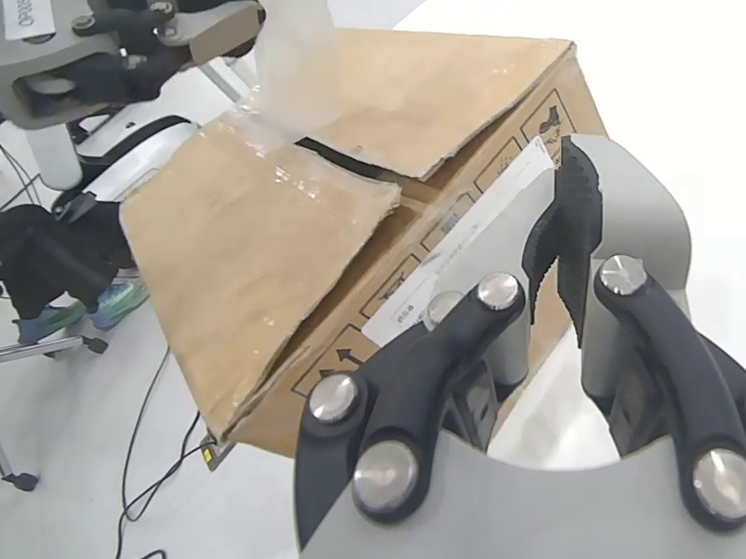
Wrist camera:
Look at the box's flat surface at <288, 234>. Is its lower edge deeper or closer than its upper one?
closer
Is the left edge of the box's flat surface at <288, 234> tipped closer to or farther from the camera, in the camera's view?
farther from the camera
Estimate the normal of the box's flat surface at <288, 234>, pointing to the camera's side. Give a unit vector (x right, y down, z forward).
(-0.60, -0.48, -0.64)
